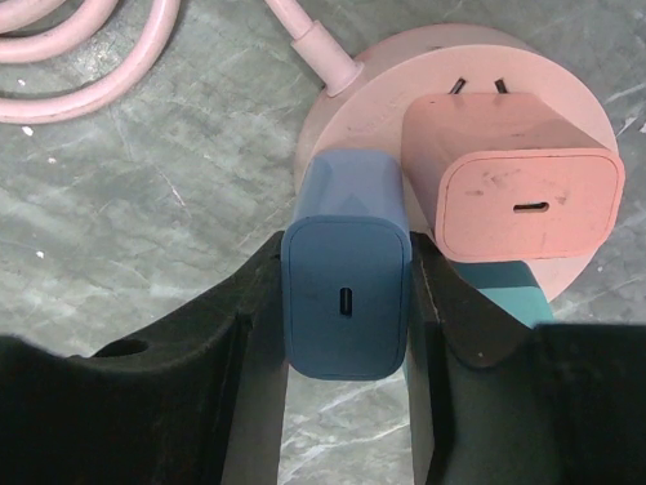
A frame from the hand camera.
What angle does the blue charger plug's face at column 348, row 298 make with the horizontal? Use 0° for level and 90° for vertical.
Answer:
9 deg
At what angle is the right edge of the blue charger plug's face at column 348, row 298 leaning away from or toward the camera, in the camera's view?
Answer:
1 deg toward the camera
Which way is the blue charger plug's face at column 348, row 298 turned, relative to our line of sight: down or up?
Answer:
Down
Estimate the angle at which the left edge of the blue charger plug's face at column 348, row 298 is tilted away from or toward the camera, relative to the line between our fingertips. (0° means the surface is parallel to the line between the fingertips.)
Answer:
2 deg toward the camera
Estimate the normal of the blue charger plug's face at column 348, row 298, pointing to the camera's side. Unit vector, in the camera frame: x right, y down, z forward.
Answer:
x=-0.06, y=0.44, z=-0.89
